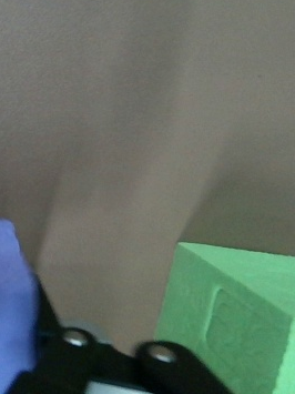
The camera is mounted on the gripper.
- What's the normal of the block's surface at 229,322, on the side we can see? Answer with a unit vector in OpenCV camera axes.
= [-0.87, -0.10, -0.48]
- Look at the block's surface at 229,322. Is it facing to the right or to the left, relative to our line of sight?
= left
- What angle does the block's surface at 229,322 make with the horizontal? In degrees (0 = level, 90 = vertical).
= 87°
